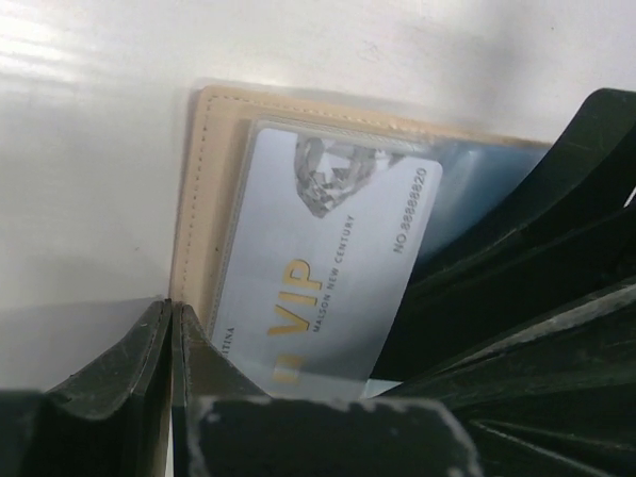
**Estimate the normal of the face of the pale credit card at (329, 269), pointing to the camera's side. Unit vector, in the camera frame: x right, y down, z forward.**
(0.13, 0.25, -0.96)

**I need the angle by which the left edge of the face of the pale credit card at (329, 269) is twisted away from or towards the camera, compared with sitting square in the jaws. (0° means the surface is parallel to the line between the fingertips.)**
6° away from the camera

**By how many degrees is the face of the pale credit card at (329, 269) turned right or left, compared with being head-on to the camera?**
9° right

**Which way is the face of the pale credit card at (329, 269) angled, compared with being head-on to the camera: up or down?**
Down

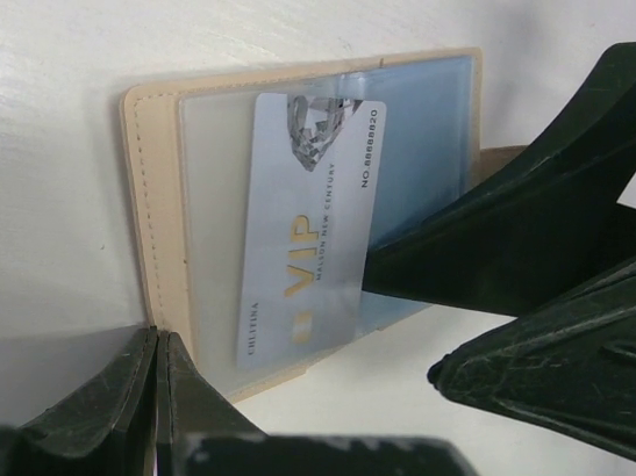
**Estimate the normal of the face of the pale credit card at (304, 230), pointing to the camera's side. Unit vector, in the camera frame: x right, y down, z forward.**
(0.68, 0.18, -0.71)

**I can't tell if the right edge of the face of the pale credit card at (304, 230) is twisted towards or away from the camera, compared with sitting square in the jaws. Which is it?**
Away from the camera

